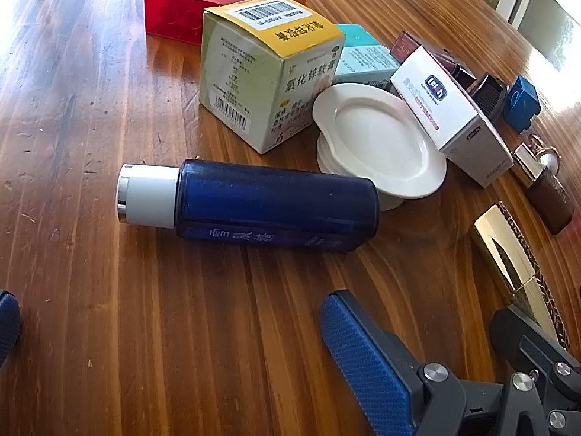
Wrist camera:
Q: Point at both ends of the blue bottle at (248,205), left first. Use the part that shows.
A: (117,189) and (378,221)
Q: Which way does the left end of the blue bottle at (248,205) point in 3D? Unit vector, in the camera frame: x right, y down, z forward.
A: [-0.94, -0.11, -0.31]
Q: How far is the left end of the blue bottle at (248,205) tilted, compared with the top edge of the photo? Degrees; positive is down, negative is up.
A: -7
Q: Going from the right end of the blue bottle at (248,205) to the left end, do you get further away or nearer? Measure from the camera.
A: nearer
